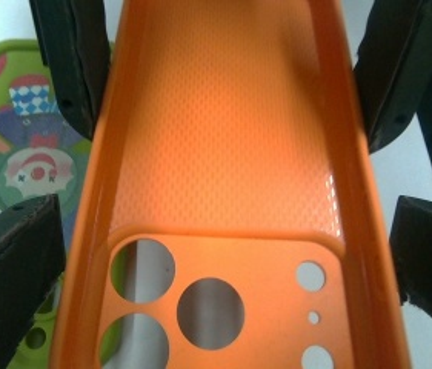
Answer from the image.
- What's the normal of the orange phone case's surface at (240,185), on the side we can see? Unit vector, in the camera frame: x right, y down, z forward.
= [0.04, -0.40, -0.91]
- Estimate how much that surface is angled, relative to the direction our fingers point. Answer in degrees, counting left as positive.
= 1
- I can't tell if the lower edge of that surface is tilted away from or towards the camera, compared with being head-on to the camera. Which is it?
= Towards.
